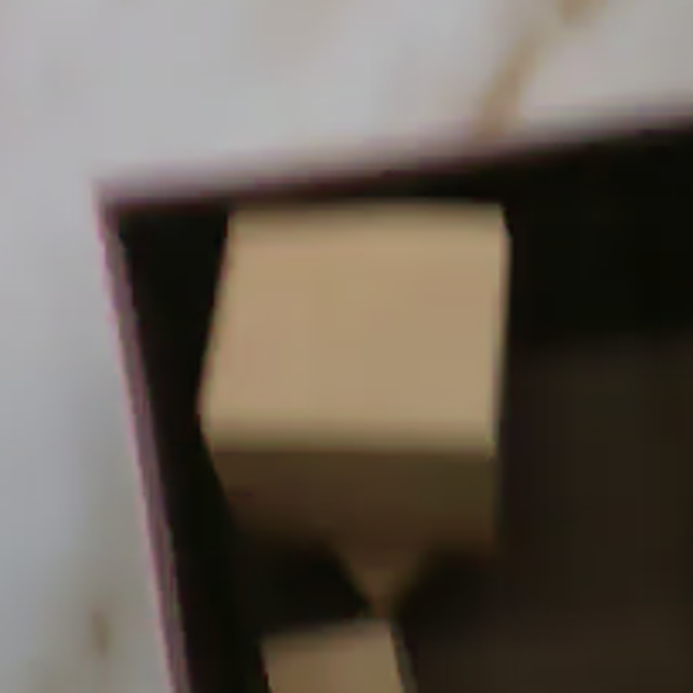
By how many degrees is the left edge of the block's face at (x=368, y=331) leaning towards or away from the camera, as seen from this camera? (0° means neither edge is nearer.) 8 degrees away.
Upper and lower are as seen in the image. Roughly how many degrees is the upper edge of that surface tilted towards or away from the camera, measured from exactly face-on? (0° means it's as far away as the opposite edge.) 28 degrees away.
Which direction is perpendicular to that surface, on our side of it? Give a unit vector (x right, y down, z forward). (-0.13, -0.46, -0.88)
